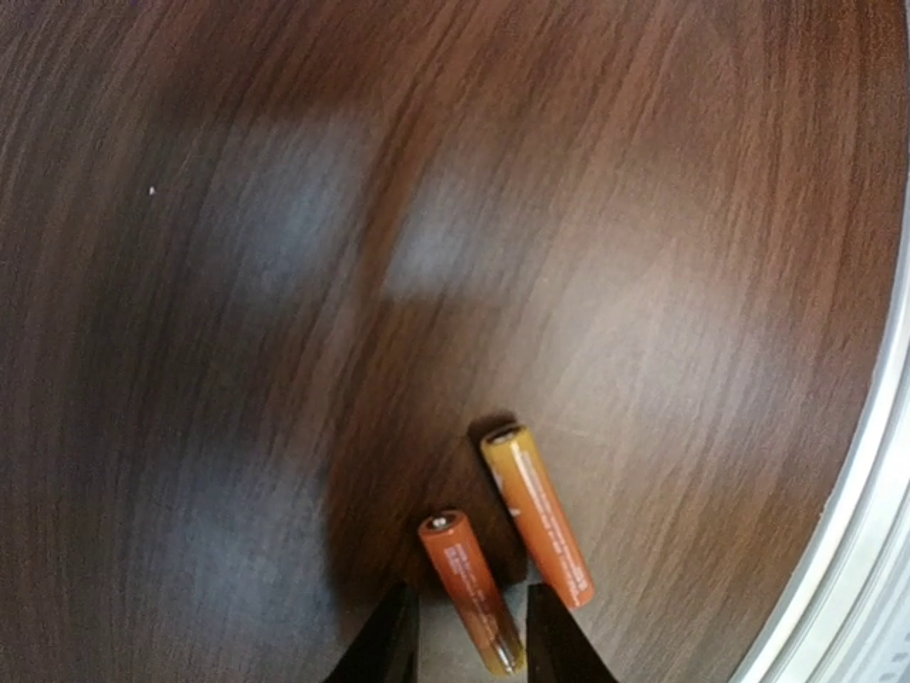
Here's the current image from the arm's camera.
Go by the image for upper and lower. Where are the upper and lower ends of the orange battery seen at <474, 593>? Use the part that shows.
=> <437, 514> and <514, 672>
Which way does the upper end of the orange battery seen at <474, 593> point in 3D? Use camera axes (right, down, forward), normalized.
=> x=-0.37, y=-0.93, z=-0.06
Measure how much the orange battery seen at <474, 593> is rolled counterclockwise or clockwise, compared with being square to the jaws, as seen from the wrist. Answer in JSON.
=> {"direction": "CCW", "degrees": 23}
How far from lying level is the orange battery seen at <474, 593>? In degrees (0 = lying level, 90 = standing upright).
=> 1°
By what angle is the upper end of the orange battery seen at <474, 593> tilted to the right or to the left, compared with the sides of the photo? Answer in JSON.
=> {"direction": "left", "degrees": 26}
